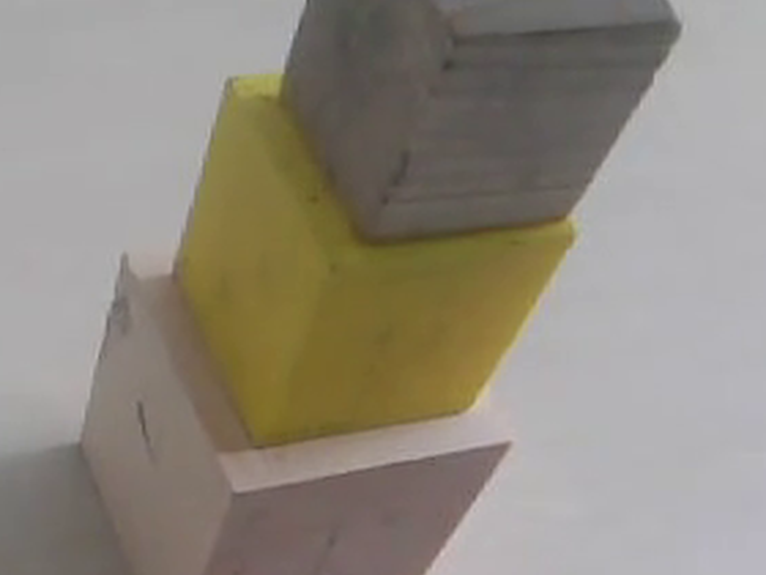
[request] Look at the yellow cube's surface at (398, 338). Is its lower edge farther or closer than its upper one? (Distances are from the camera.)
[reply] farther
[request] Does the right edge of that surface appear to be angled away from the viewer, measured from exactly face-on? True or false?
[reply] true
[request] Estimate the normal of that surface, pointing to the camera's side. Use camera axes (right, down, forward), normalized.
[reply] (0.42, 0.70, -0.57)
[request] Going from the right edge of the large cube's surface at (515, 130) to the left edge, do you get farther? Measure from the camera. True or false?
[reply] false
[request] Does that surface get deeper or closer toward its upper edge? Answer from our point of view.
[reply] closer
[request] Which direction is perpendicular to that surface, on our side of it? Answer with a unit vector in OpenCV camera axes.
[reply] (0.40, 0.71, -0.57)
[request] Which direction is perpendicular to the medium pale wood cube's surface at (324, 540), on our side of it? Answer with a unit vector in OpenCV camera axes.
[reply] (0.43, 0.70, -0.56)
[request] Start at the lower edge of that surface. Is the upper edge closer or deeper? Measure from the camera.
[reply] closer
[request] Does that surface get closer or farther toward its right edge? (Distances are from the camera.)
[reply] farther
